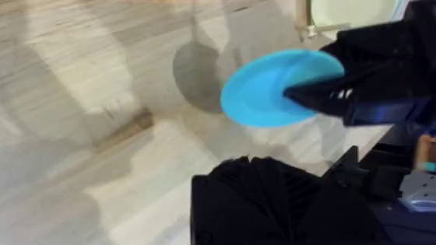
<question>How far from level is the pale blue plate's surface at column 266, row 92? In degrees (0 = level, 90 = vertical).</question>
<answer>53°.</answer>
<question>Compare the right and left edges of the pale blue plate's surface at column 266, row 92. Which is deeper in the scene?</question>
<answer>The right edge.</answer>
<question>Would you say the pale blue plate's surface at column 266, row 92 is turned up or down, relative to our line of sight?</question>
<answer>Down.</answer>
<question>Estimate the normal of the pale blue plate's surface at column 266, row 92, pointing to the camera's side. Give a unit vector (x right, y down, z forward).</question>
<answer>[0.08, 0.79, -0.60]</answer>
